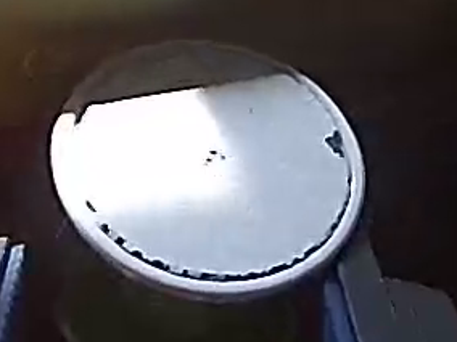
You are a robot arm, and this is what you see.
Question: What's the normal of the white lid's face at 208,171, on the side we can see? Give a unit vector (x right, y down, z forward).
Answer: (0.16, -0.60, -0.78)

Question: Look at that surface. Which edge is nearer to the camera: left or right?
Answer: Left

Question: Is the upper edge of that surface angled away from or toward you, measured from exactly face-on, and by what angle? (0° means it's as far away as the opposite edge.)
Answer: 37 degrees away

